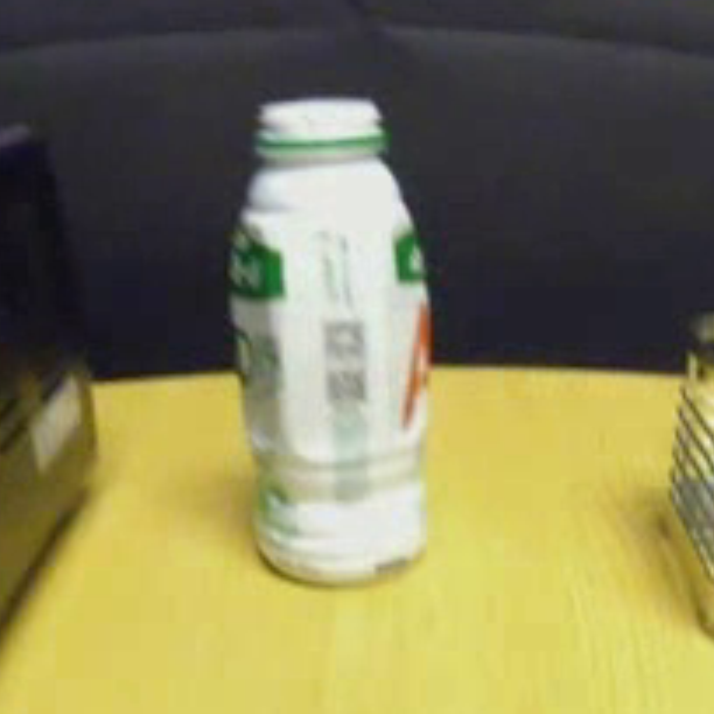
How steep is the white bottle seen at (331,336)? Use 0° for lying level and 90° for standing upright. 83°.
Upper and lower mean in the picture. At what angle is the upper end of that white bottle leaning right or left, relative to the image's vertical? 2° left.
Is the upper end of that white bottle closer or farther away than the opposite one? Closer.
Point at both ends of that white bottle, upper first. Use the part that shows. (324,99) and (342,581)
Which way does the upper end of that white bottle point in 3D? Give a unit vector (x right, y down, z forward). [-0.03, -0.97, -0.24]
